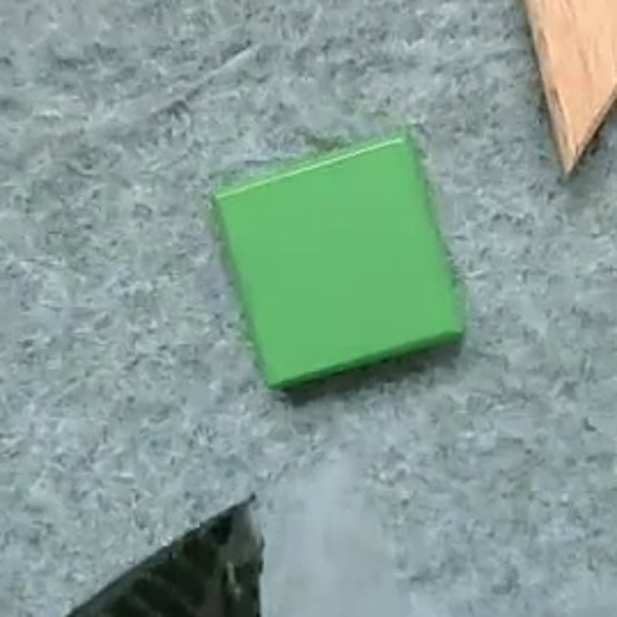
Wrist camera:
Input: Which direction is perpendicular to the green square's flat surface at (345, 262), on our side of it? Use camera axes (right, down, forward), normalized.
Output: (-0.15, 0.00, -0.99)
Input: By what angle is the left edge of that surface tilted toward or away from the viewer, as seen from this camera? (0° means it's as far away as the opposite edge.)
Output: away by 7°
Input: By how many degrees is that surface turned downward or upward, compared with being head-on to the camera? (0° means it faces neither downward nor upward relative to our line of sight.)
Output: up by 3°
